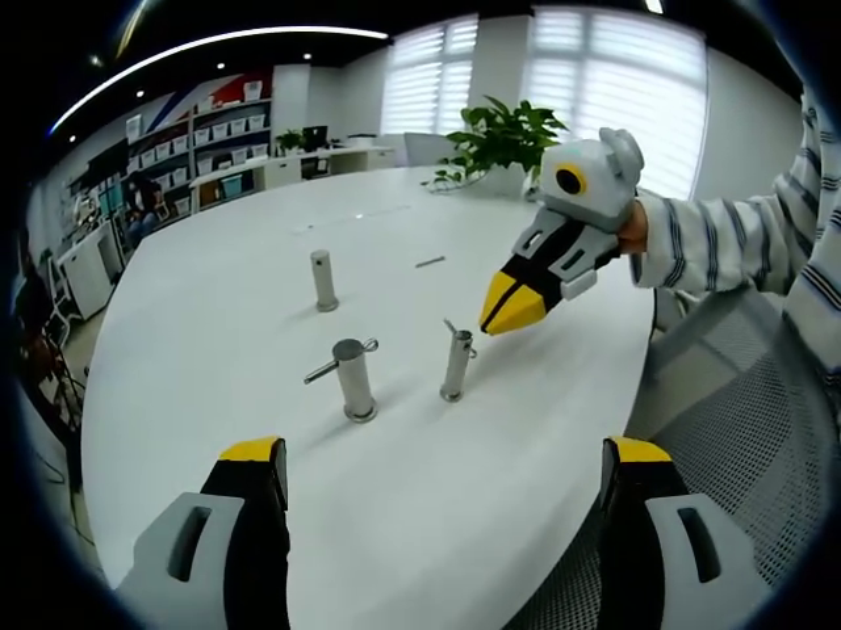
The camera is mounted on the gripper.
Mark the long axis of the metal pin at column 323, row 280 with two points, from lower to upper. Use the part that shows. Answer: column 329, row 311 and column 318, row 249
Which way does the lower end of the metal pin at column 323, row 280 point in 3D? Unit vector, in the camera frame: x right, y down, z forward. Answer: [-0.04, 0.79, 0.61]
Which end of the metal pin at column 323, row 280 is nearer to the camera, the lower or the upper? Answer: The upper end
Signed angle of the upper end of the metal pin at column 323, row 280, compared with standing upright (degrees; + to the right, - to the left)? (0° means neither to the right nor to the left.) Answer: -1
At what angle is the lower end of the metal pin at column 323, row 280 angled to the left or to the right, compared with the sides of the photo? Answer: 9° to the right
